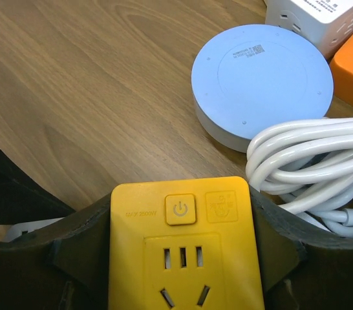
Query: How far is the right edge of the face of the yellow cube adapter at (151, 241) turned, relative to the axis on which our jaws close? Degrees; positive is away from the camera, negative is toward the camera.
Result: 0
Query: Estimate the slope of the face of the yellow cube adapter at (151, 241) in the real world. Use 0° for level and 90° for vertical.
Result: 8 degrees
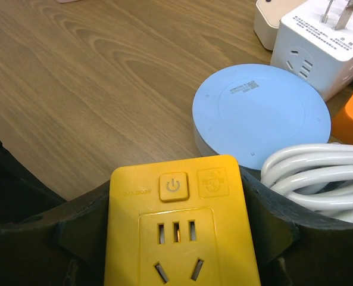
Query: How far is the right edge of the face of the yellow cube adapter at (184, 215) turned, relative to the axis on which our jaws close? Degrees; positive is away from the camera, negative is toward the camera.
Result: -4
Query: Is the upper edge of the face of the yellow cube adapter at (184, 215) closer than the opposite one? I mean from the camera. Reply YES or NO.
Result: NO
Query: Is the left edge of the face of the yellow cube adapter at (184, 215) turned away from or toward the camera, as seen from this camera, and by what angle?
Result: 7 degrees away from the camera
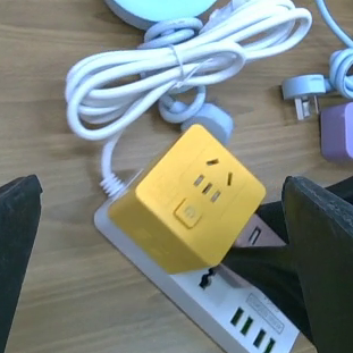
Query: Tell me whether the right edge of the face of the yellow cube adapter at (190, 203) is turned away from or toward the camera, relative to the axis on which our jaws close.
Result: away from the camera
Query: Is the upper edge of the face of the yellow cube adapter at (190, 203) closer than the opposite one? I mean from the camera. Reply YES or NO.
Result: NO
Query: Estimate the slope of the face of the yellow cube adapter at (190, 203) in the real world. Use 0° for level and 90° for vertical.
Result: 3 degrees
